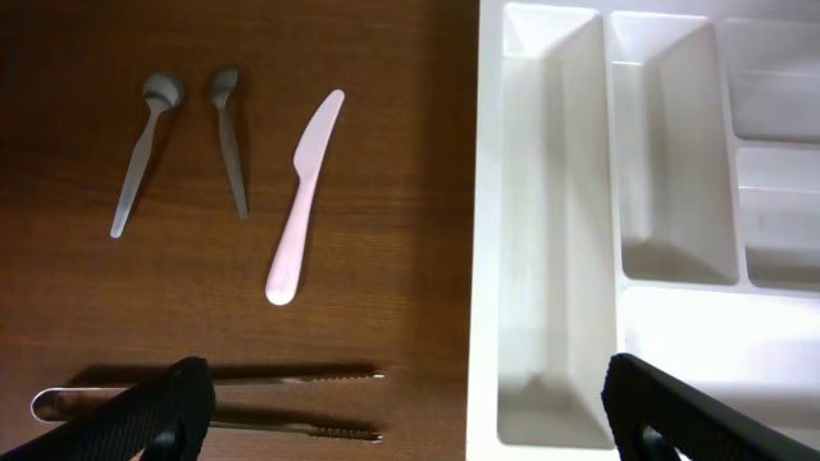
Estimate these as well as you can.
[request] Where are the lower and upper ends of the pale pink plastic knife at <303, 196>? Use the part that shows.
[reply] <278, 304> and <329, 86>
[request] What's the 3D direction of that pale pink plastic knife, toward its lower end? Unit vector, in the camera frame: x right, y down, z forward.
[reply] [-0.16, 0.96, -0.24]
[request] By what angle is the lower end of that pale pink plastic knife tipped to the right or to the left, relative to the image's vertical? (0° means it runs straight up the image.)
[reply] 13 degrees left.
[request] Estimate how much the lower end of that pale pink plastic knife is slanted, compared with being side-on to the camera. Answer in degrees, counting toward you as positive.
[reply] 17
